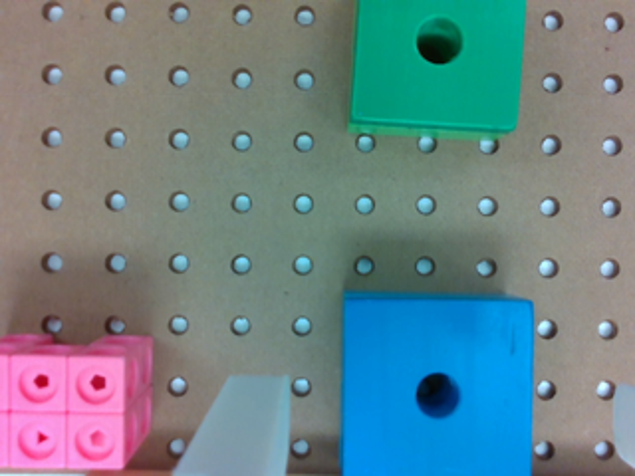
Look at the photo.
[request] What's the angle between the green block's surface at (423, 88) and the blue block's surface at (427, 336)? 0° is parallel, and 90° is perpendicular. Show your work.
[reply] Normal (right, down, forward): [0.02, 0.03, -1.00]
Other normal: [0.03, 0.05, -1.00]
Result: 1 degree
